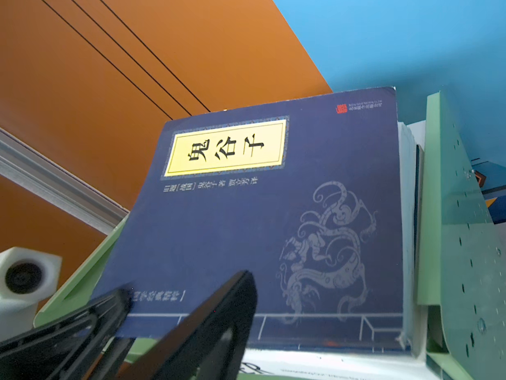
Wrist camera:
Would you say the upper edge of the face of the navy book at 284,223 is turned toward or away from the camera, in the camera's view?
away from the camera
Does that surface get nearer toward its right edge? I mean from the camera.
yes
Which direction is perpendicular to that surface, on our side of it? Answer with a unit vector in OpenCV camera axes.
[-0.58, -0.34, -0.74]
